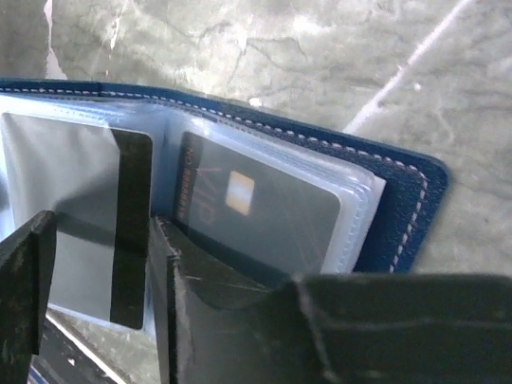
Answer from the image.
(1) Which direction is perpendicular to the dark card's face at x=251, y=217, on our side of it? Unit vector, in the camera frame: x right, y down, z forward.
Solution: [-0.51, 0.28, -0.82]
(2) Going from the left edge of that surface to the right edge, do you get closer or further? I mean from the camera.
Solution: closer
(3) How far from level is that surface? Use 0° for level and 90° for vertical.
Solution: 5°
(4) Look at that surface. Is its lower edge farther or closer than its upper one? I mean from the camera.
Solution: farther
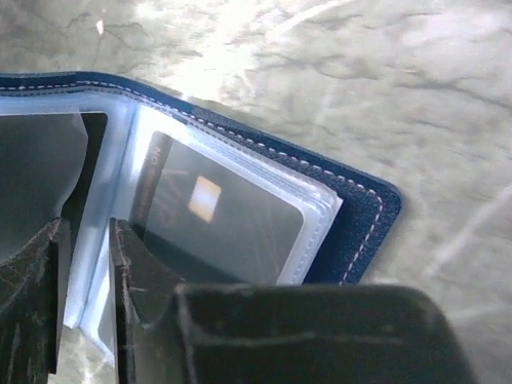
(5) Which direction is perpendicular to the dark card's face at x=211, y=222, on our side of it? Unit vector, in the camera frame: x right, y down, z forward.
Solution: [-0.35, 0.21, -0.91]
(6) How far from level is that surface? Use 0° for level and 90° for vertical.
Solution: 5°
